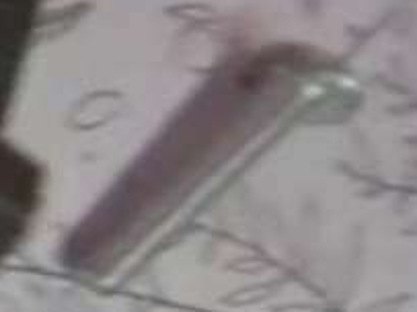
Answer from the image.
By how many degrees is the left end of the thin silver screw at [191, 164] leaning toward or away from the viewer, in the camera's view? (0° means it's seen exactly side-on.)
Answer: 36° toward the viewer.
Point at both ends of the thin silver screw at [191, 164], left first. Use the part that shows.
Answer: [73, 272] and [320, 46]
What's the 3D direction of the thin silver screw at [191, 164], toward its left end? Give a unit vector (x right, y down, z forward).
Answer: [-0.53, 0.60, -0.59]
